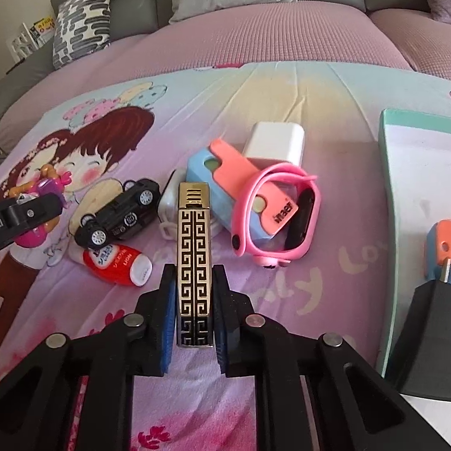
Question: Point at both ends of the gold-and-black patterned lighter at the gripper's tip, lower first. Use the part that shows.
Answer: (195,347) and (191,181)

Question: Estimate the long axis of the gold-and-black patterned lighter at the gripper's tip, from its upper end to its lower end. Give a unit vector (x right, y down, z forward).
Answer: (0.08, 0.91, -0.40)

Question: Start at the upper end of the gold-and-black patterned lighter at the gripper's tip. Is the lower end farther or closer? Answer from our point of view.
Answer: closer

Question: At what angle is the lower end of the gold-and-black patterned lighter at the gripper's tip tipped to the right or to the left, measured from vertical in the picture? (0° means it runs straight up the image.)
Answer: right by 1 degree

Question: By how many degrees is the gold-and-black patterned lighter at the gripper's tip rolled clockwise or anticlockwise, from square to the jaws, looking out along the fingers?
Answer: anticlockwise by 2 degrees

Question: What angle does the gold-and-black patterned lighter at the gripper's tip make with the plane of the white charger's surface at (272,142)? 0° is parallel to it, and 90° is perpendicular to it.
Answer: 10 degrees

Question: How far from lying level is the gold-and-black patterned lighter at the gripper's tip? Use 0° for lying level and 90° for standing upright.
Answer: 9 degrees

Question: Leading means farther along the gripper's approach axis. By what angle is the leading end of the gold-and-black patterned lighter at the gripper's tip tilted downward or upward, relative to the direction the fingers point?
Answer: up by 47 degrees

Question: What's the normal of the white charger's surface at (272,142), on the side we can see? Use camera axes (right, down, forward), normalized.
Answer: (-0.21, -0.53, -0.82)

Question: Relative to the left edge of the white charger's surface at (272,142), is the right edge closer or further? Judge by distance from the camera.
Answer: closer

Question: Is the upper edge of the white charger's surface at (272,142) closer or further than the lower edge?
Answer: further

